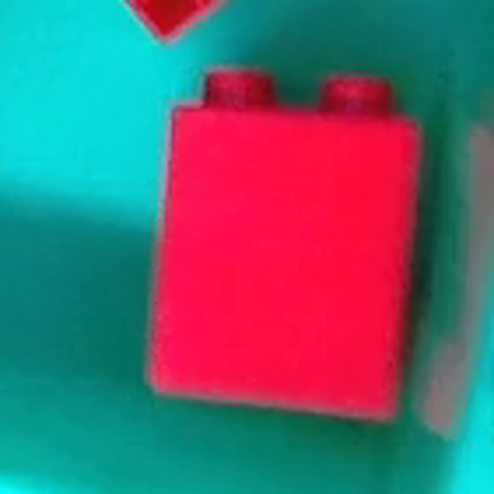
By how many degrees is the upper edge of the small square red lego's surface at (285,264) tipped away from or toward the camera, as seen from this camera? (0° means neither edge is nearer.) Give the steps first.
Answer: Normal (right, down, forward): x=-0.06, y=0.10, z=-0.99
Result: Toward the camera by 6 degrees
